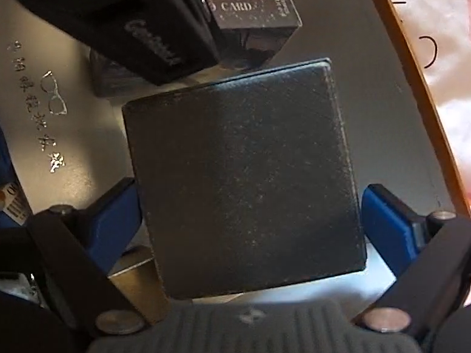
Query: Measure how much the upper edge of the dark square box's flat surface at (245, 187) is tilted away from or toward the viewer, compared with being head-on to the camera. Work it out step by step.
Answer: Normal (right, down, forward): x=-0.02, y=0.10, z=-0.99
Result: 7 degrees toward.
